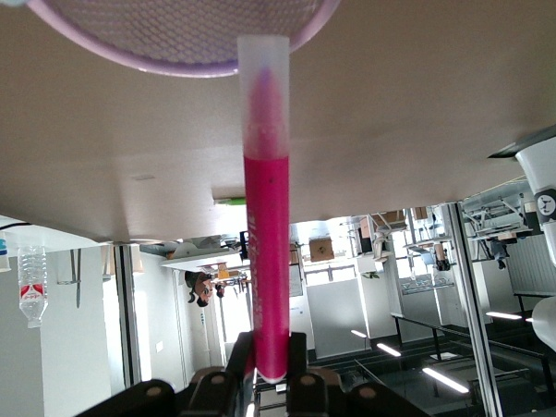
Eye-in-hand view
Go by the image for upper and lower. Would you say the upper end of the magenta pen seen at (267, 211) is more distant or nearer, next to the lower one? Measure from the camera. nearer
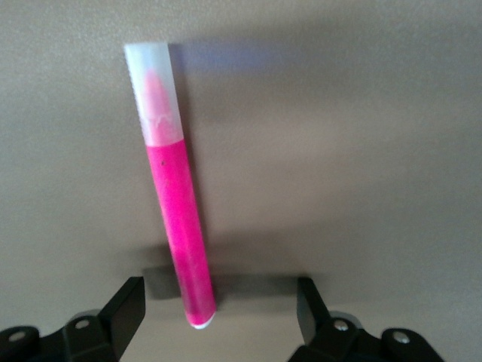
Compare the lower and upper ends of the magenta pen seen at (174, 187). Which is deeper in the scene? lower
